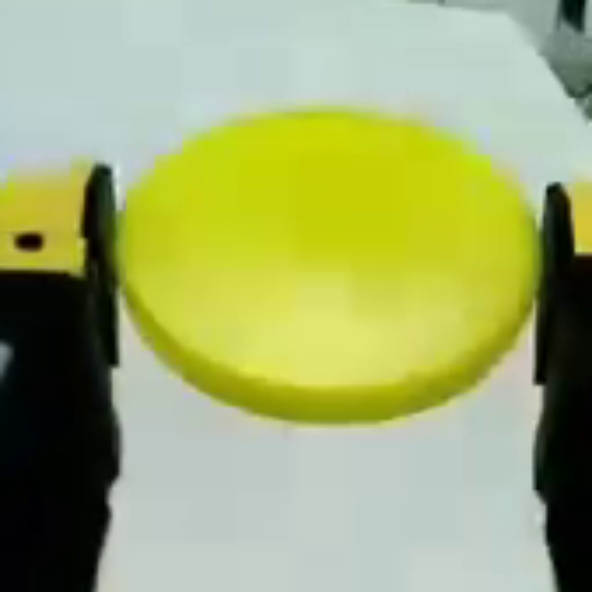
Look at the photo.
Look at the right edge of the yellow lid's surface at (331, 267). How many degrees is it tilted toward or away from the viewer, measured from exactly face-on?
away by 2 degrees
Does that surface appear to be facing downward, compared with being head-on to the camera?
no
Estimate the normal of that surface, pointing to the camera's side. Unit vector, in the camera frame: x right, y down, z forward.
[0.00, -0.45, -0.89]
